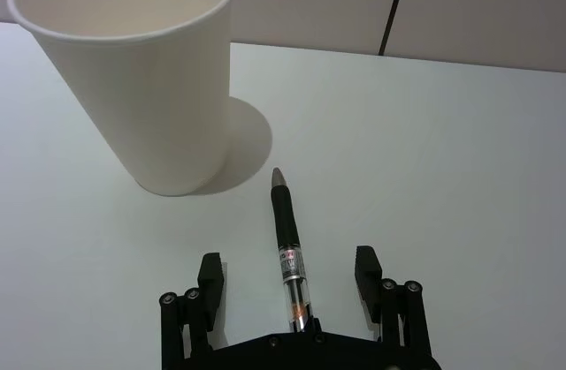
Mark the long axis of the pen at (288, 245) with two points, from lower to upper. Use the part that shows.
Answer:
(303, 331) and (275, 168)
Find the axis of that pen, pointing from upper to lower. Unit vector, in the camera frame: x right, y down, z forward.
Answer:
[0.15, 0.81, -0.57]
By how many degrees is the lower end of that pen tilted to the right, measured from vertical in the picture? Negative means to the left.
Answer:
10
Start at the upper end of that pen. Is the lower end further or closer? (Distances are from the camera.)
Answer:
Closer
